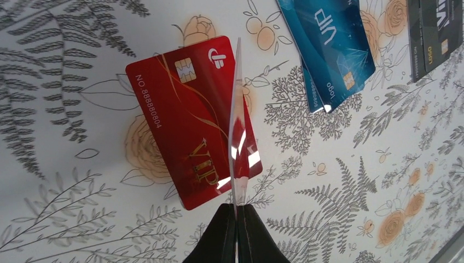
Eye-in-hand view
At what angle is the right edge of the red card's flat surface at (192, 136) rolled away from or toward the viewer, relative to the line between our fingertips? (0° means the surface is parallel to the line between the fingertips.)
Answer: 18 degrees away
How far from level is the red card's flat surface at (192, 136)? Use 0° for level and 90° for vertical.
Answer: 7 degrees
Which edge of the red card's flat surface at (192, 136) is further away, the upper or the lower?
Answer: Lower
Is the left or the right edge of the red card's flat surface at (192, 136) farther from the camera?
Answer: Right
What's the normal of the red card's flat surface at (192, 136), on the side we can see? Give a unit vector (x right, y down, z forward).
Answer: (0.29, 0.27, -0.92)
